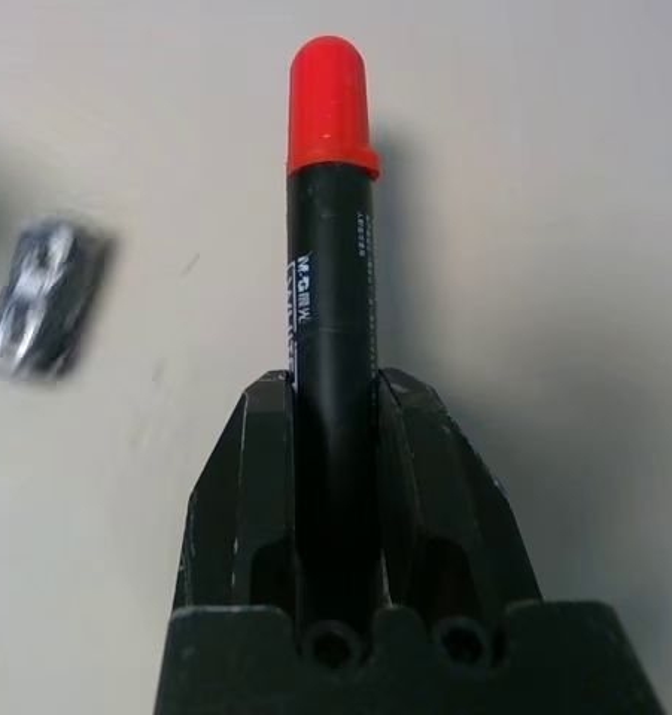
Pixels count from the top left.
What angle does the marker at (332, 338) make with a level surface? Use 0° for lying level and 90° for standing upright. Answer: 1°
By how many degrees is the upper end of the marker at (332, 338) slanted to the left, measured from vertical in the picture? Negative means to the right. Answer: 1
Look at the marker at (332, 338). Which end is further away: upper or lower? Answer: the upper end
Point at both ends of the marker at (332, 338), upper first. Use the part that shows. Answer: (326, 37) and (336, 631)
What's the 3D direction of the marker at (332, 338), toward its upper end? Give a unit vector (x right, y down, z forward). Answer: x=-0.02, y=-0.97, z=0.22
